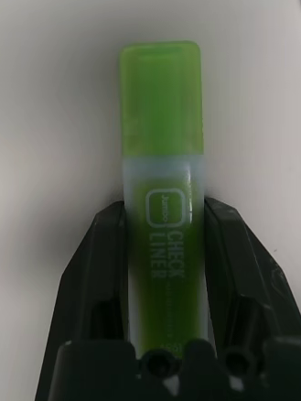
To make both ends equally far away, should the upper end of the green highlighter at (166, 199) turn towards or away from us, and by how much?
Turn it away from us by 4°
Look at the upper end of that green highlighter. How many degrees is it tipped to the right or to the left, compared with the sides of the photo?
To the left by 2°
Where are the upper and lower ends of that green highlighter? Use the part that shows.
(161, 42) and (170, 356)
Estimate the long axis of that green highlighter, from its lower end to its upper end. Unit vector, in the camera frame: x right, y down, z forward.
[-0.03, -1.00, -0.06]
